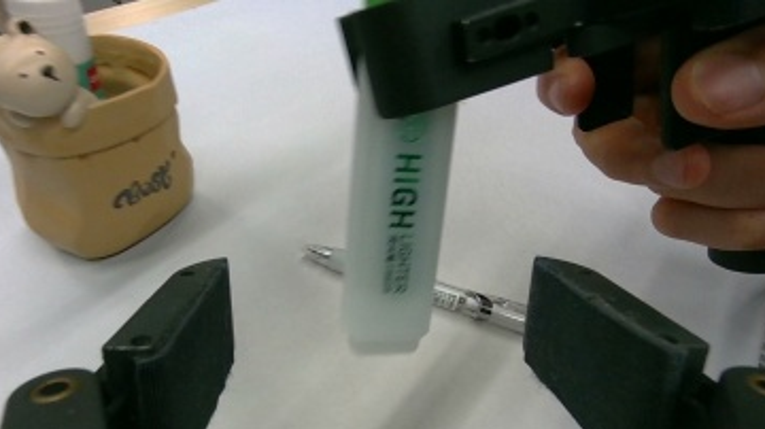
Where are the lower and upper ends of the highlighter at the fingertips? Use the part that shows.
(377, 356) and (415, 67)
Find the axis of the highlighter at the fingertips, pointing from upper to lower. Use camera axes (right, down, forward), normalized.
x=-0.11, y=0.96, z=0.26
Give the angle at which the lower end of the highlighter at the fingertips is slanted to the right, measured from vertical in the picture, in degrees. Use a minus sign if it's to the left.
-8
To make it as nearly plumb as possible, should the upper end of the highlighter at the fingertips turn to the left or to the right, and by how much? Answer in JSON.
{"turn": "right", "degrees": 5}
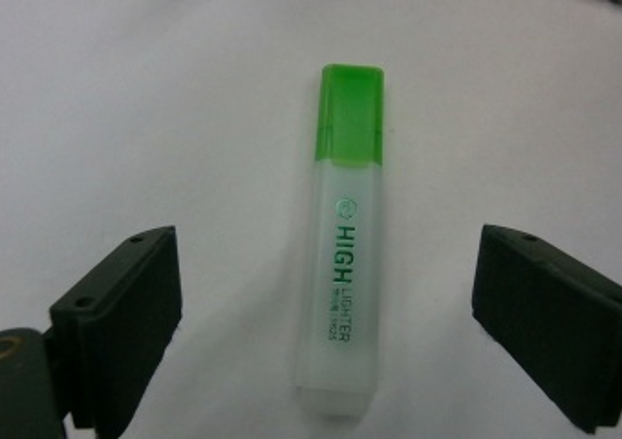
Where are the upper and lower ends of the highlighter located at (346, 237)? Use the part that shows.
(355, 65) and (335, 415)
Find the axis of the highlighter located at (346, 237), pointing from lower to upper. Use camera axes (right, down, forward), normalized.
x=0.08, y=-0.96, z=0.26
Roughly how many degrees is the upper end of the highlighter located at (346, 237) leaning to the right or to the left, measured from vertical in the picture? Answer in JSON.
{"direction": "right", "degrees": 3}
